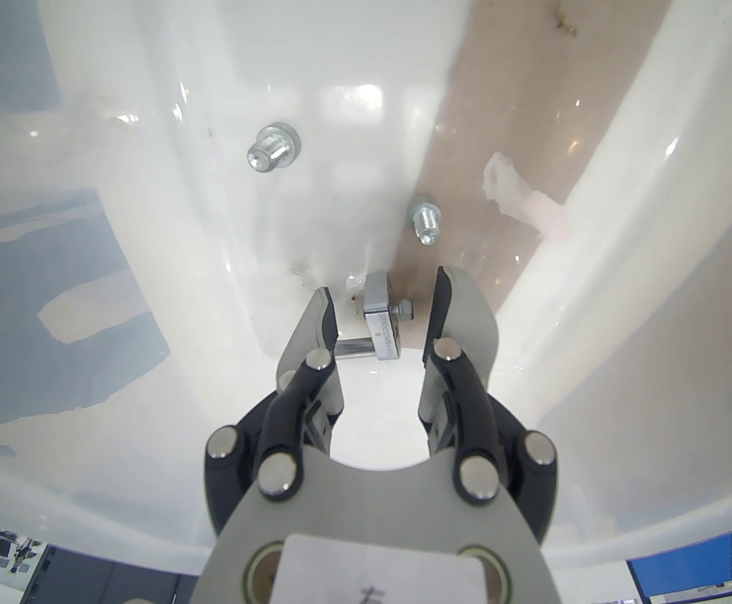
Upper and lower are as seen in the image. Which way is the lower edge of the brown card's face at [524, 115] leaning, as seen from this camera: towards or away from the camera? Away.
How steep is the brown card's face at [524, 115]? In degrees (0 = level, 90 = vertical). 0 degrees.
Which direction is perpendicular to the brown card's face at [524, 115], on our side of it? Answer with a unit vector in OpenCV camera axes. [0.02, 0.68, -0.73]
